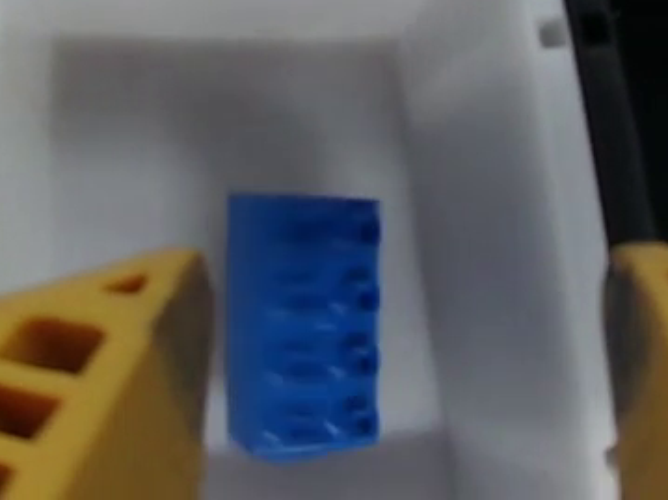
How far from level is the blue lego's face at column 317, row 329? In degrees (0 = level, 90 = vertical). 12 deg
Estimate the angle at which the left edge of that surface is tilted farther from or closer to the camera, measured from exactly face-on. Closer by 4 deg
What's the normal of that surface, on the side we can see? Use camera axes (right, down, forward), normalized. x=0.09, y=-0.21, z=-0.97
